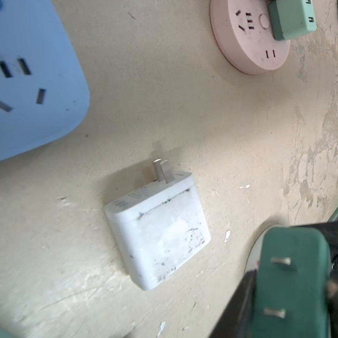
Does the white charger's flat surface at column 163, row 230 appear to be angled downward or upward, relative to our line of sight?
down
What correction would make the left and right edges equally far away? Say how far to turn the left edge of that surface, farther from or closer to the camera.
turn it 27° farther from the camera
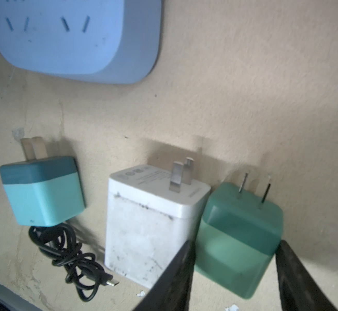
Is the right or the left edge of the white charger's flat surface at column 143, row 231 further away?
left
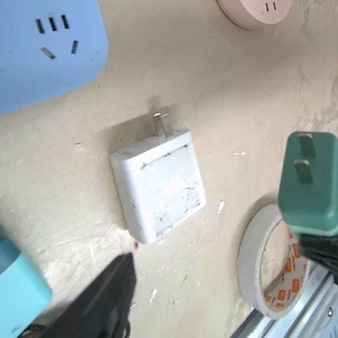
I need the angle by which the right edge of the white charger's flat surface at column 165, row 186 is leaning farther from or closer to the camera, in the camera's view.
31° farther
